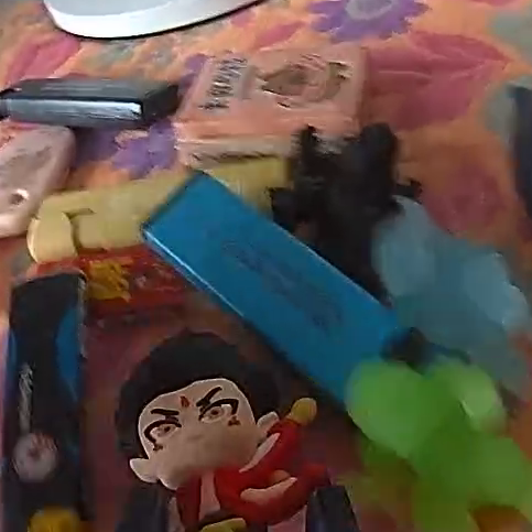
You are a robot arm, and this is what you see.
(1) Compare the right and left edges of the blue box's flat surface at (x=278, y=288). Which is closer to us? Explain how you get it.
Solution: Normal (right, down, forward): (-0.22, -0.43, -0.87)
Result: Right.
